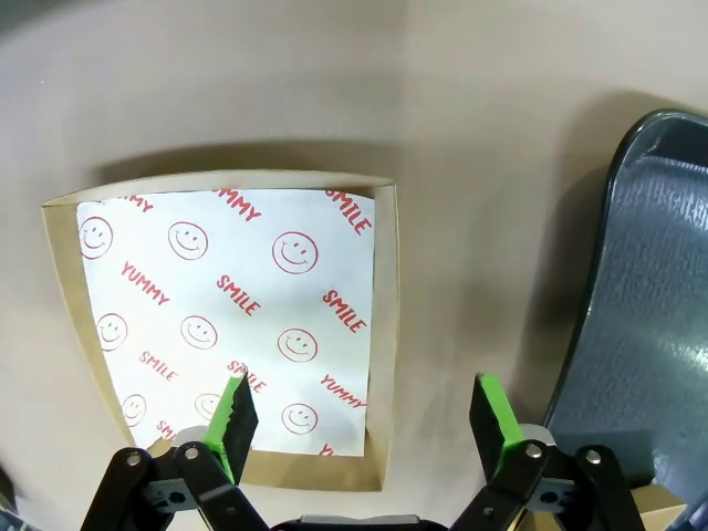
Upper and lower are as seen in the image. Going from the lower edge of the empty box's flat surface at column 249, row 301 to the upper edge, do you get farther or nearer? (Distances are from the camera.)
nearer
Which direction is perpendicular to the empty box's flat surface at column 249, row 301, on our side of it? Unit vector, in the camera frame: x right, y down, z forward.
x=-0.06, y=0.40, z=-0.92
